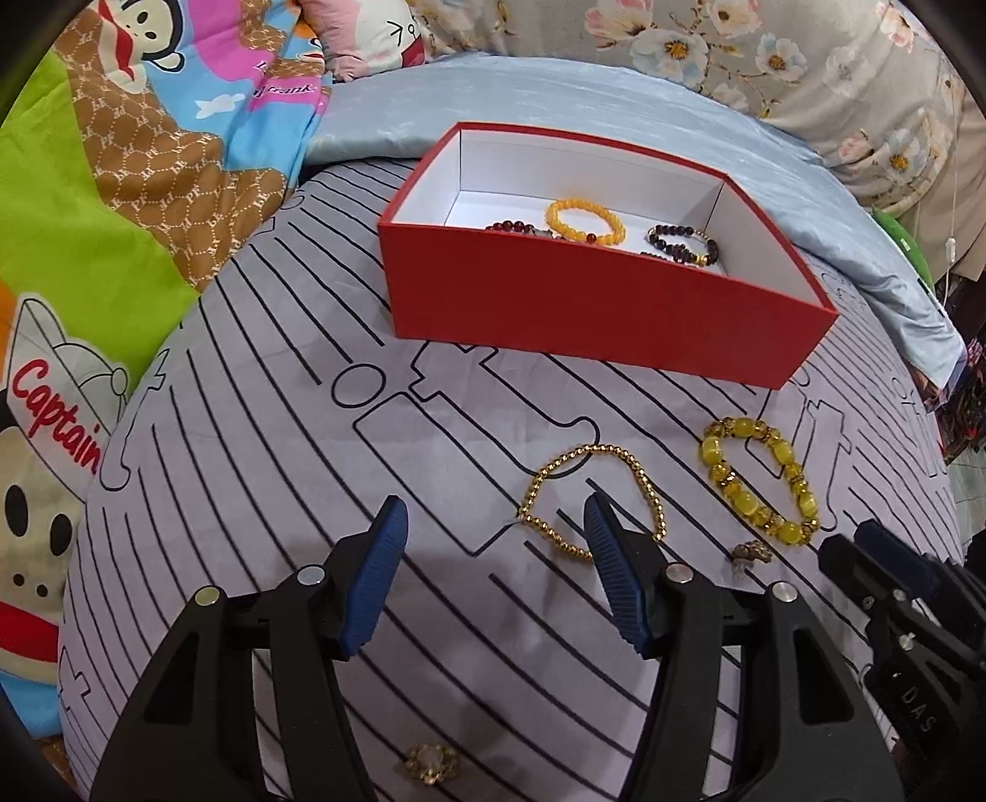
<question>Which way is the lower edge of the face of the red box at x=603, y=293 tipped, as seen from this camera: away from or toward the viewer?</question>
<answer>away</answer>
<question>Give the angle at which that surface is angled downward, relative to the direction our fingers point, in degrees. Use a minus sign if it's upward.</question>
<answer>42</answer>
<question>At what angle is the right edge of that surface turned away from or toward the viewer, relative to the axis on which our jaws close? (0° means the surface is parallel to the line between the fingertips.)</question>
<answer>toward by 6°</answer>
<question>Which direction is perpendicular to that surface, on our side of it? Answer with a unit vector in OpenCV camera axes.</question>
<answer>(-0.11, 0.83, -0.54)</answer>
